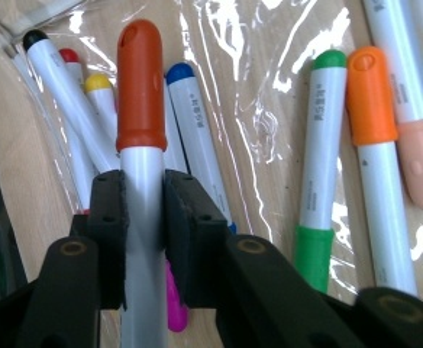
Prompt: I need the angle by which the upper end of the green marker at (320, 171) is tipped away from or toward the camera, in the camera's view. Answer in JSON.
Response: {"direction": "toward", "degrees": 2}

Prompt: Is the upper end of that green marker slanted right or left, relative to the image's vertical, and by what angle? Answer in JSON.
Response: {"direction": "right", "degrees": 5}

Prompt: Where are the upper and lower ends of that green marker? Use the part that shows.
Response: (331, 50) and (309, 288)

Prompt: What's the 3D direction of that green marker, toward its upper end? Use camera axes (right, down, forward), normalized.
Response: [0.06, -1.00, -0.06]

